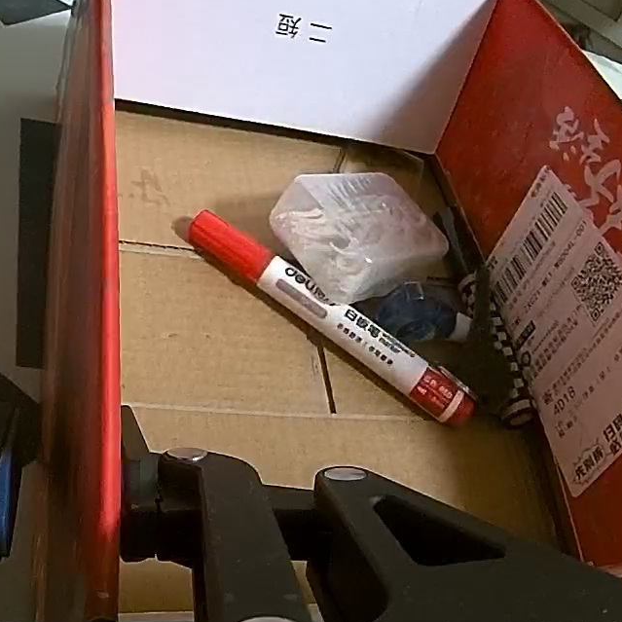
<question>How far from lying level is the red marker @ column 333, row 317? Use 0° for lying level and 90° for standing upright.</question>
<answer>1°</answer>
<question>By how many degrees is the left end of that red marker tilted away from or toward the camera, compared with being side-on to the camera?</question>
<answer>Away by 2°</answer>
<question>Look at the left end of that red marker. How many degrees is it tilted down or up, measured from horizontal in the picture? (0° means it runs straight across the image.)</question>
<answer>Up by 36°</answer>
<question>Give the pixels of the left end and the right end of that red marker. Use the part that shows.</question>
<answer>column 193, row 219 and column 469, row 418</answer>
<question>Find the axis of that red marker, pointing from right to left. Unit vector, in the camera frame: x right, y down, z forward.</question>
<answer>x=-0.82, y=-0.58, z=0.07</answer>
